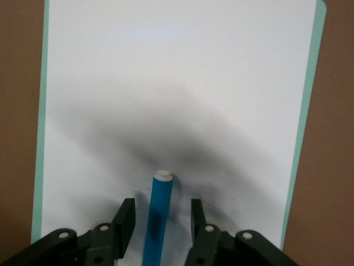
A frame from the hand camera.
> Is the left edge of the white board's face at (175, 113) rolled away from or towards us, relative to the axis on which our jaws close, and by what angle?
away by 2°
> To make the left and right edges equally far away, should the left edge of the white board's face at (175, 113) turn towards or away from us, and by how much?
turn it towards us by 3°
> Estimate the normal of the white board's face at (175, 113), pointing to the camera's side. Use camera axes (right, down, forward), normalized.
(-0.04, 0.08, -1.00)
